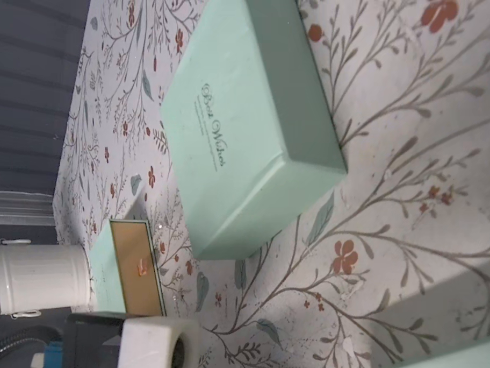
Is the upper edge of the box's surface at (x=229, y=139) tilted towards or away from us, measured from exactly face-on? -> away from us
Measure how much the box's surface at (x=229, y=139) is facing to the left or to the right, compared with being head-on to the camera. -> to the left by 59°
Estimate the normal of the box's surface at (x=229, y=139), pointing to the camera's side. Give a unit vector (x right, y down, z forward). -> (-0.83, -0.08, -0.55)
